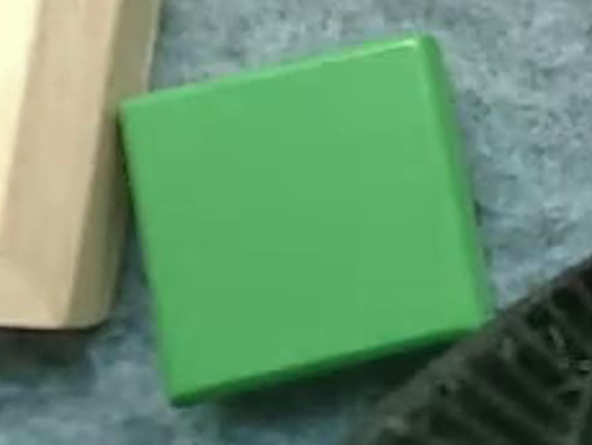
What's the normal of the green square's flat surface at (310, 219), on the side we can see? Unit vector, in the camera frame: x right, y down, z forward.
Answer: x=-0.37, y=-0.03, z=-0.93
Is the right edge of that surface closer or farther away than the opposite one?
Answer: closer
